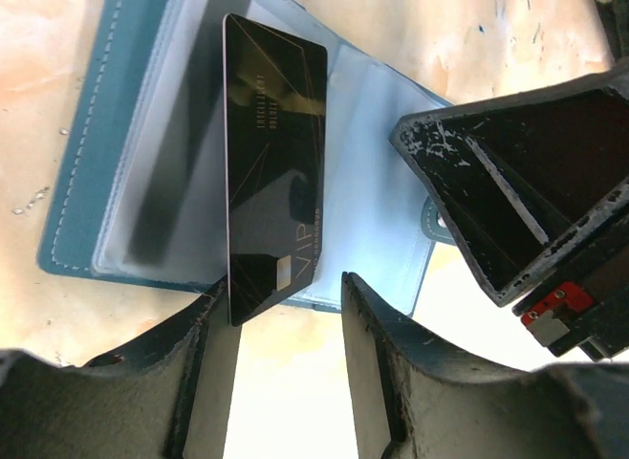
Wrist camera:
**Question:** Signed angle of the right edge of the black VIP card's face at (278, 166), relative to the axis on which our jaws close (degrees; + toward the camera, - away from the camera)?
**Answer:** -48

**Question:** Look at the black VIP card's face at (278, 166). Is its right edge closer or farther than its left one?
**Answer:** Farther.

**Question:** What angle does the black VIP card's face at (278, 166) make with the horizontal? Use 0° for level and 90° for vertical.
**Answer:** 19 deg.

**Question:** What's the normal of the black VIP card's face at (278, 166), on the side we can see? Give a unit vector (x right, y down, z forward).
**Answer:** [0.79, 0.17, -0.60]

